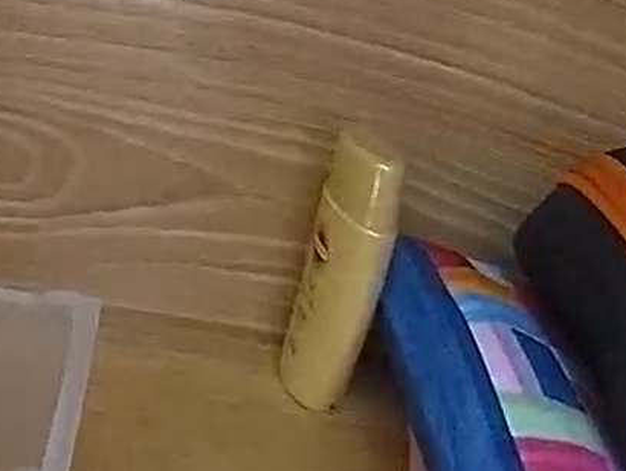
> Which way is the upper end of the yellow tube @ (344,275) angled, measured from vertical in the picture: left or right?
Right
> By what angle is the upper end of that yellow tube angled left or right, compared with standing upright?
1 degree left
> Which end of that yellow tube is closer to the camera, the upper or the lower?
Upper
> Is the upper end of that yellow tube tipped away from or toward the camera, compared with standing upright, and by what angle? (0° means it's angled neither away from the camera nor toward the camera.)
1 degree toward
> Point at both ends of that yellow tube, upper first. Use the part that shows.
(374,138) and (304,409)
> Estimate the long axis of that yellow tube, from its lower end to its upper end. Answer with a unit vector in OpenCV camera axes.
(0.25, -0.88, -0.40)
